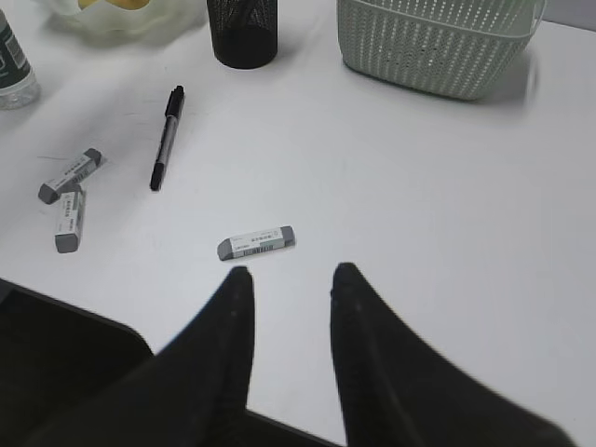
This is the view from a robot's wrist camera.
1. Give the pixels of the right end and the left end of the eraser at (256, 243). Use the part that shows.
(294, 234) and (217, 252)
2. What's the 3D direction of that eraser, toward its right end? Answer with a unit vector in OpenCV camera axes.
(0.96, -0.22, 0.19)
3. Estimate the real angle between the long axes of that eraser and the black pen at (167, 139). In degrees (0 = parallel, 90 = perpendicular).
72°
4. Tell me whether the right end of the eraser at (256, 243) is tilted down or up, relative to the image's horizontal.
up
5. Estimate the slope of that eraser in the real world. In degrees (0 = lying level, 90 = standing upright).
0°
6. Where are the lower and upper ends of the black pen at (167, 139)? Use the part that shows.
(154, 191) and (181, 86)
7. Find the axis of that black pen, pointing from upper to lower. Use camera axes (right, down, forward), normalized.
(-0.02, 0.84, -0.54)
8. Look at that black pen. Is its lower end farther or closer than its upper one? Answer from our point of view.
closer
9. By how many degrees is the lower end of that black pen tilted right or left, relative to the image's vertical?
14° left
